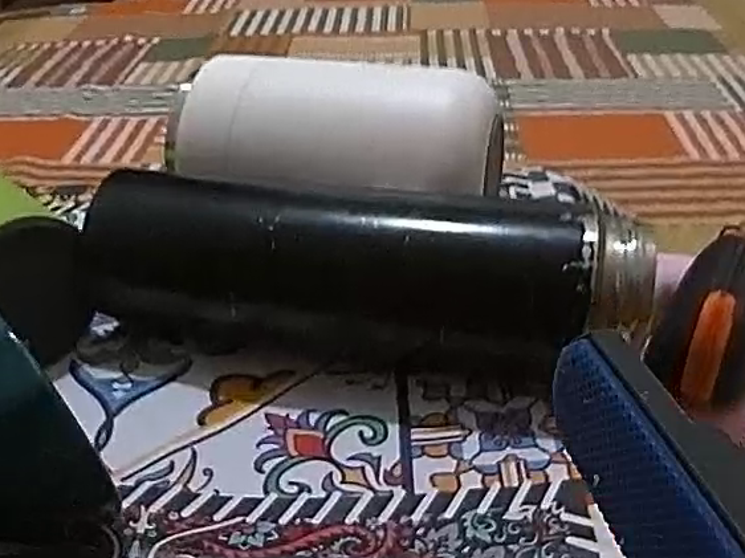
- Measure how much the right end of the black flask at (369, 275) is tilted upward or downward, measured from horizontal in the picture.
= 5° down
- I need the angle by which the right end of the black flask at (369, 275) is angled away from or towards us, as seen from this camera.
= 13° towards
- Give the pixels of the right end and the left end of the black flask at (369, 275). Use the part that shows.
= (656, 293) and (80, 244)
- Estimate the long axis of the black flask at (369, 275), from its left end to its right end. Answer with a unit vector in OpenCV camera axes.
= x=0.98, y=0.09, z=-0.20
